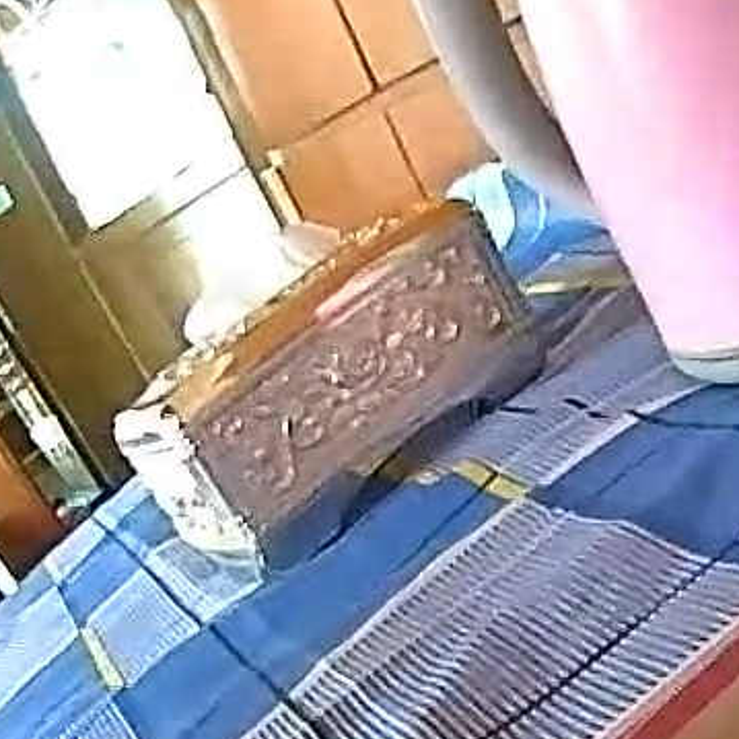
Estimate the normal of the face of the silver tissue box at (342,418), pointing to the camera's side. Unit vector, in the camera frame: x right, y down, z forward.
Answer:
(0.33, -0.07, -0.94)
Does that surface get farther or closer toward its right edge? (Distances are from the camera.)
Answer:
Farther.
